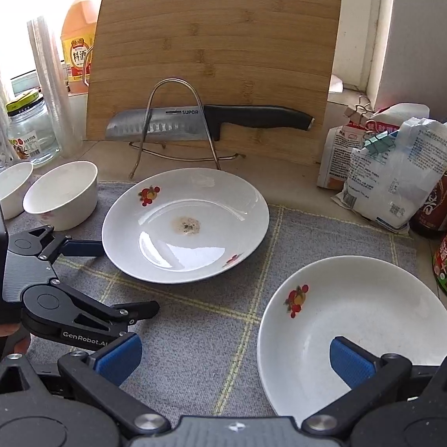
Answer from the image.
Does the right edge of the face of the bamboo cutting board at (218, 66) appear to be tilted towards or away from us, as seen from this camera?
Towards.
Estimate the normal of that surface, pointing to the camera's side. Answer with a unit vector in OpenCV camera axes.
(-0.31, 0.32, -0.90)
